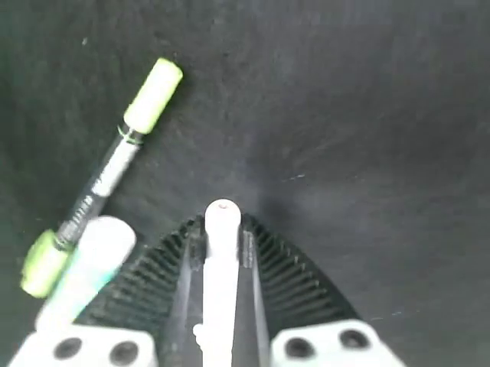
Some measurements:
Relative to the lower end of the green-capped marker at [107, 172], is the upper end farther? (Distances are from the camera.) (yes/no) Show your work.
Ends: upper [176, 65]; lower [28, 294]
Axis, lower to upper (right, down, forward): x=0.61, y=-0.67, z=-0.43
Result: No.
